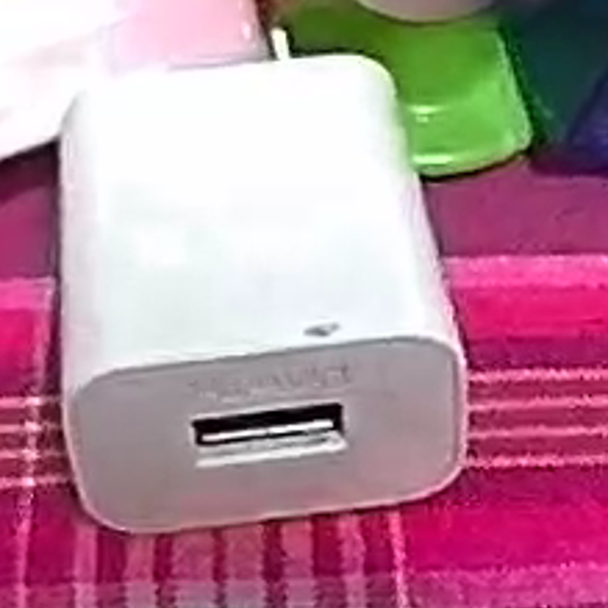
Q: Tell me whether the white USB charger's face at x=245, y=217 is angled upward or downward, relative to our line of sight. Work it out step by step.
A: Normal (right, down, forward): [-0.07, -0.70, -0.71]
Result: up
